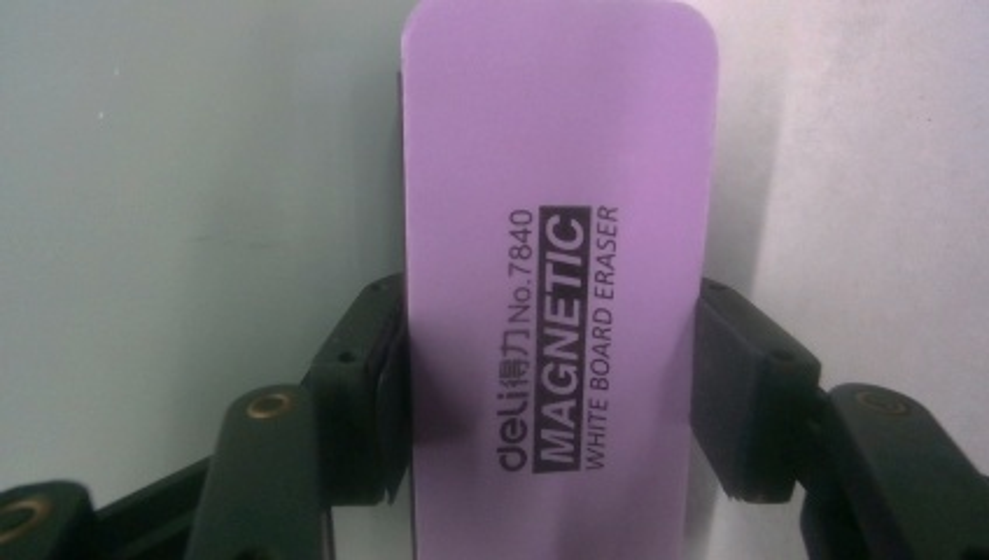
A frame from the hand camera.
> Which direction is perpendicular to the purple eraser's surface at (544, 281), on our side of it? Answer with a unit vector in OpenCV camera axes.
[0.10, 0.10, -0.99]
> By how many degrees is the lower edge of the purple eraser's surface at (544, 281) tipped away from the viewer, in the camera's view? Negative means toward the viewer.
6
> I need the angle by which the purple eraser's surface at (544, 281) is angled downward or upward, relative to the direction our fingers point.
12° upward.
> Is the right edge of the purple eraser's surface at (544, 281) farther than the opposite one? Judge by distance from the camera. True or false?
True.
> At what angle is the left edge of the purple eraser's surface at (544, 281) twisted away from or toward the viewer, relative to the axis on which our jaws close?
6° toward the viewer.
